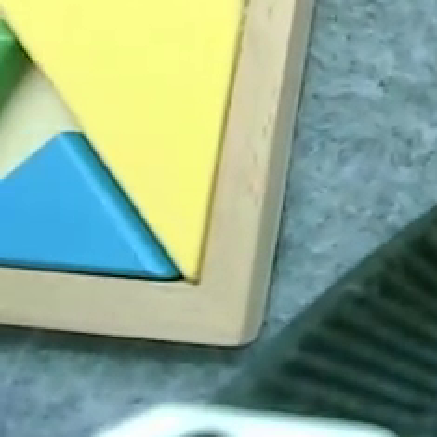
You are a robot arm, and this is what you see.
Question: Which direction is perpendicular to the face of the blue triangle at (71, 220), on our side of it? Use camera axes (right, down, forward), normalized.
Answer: (-0.44, 0.02, -0.90)

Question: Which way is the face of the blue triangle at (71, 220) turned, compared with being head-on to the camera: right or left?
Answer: left

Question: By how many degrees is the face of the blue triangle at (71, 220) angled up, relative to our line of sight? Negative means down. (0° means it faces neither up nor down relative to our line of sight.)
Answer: 0

